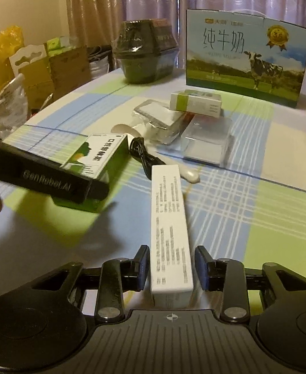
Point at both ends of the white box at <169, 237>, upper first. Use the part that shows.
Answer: <166, 165> and <173, 309>
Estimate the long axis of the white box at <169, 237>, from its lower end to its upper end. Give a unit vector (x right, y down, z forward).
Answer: [0.01, -0.69, 0.72]
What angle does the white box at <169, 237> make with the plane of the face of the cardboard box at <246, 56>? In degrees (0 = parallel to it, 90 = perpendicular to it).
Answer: 65°
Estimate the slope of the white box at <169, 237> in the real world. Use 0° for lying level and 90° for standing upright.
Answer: 1°
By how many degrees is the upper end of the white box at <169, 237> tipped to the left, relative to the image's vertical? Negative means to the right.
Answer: 3
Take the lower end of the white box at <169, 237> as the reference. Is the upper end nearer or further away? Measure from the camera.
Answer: further away
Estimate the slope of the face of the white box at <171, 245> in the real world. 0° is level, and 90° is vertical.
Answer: 1°
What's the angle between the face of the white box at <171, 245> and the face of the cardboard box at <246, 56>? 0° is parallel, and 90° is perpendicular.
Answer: 89°
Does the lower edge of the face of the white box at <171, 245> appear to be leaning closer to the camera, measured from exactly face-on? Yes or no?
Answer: yes
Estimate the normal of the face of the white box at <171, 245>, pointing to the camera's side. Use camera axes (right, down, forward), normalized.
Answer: [-0.08, -0.72, -0.69]
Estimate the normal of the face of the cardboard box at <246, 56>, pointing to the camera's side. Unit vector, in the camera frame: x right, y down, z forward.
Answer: [-0.44, 0.65, -0.62]
